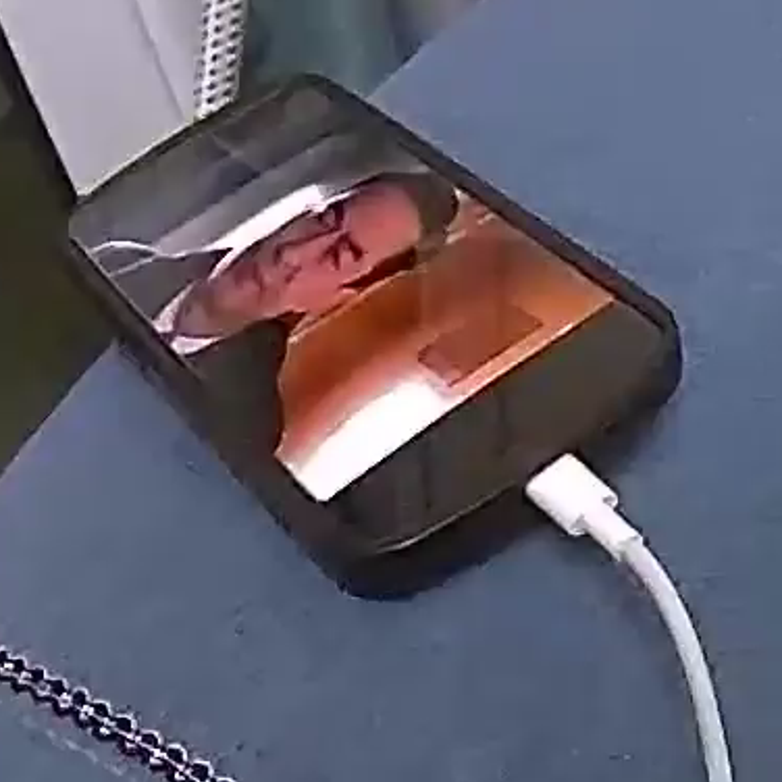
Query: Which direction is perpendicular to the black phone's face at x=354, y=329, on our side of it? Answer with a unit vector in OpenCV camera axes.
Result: x=-0.25, y=-0.73, z=-0.64
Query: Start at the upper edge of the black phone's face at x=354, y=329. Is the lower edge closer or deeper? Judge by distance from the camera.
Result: Closer
